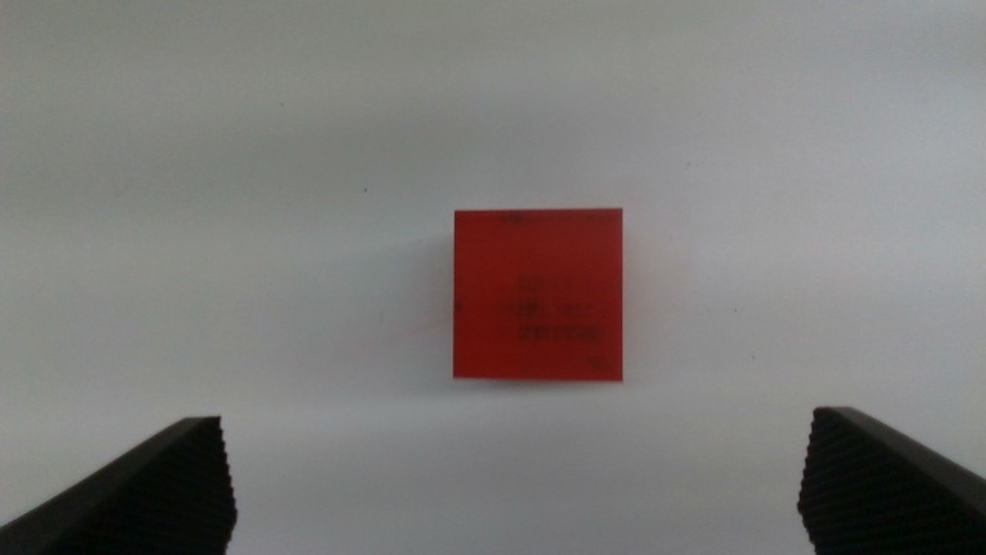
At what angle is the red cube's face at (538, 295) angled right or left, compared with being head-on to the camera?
1° left
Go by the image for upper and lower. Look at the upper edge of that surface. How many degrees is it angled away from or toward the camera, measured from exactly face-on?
4° toward the camera
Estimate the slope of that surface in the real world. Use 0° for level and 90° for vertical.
2°
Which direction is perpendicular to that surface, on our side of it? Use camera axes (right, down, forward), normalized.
x=-0.09, y=0.04, z=-1.00
